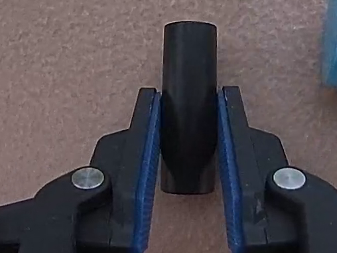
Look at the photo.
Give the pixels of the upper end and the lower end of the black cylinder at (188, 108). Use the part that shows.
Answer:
(189, 21) and (187, 194)
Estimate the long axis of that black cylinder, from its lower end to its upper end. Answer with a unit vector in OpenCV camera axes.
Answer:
[0.02, -1.00, 0.01]
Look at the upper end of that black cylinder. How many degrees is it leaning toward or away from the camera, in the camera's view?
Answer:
Away from the camera by 4 degrees
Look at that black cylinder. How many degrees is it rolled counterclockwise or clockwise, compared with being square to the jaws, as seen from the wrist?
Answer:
Clockwise by 1 degree
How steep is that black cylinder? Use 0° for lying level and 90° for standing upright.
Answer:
0 degrees
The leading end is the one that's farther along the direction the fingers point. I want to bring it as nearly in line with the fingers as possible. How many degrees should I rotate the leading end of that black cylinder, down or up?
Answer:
Turn it down by 56 degrees
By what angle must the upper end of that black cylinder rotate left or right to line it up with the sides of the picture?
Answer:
Turn it left by 1 degree
